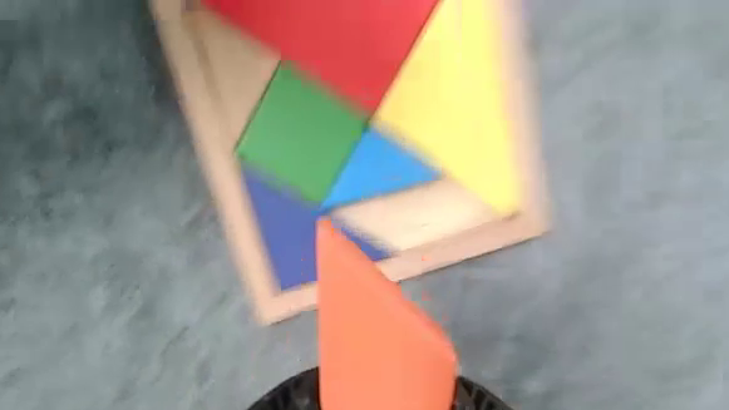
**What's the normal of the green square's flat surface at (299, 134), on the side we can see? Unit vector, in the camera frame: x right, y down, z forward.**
(0.15, 0.09, -0.98)

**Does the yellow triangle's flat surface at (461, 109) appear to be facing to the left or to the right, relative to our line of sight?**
To the right

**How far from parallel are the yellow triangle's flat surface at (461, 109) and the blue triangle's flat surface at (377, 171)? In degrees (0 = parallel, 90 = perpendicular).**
2°

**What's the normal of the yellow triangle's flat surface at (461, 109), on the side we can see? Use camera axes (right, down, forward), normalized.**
(0.13, 0.10, -0.99)

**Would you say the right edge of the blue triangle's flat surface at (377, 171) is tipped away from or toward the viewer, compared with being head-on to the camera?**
Away from the viewer

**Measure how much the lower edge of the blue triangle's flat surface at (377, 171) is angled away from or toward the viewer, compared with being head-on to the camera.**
Away from the viewer by 3°

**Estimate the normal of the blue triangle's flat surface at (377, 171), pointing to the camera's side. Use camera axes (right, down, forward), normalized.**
(0.17, 0.11, -0.98)

